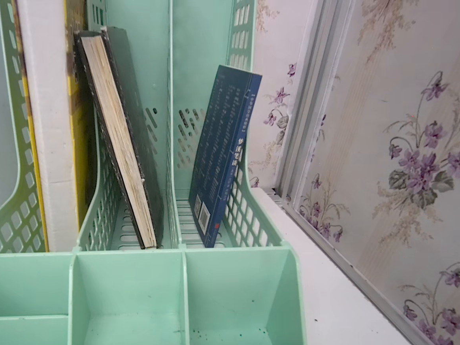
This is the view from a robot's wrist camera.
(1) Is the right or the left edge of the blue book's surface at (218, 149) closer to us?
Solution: Right
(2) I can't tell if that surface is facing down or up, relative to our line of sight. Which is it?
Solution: Up
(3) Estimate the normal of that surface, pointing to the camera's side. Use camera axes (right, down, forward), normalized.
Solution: (-0.91, -0.12, -0.39)
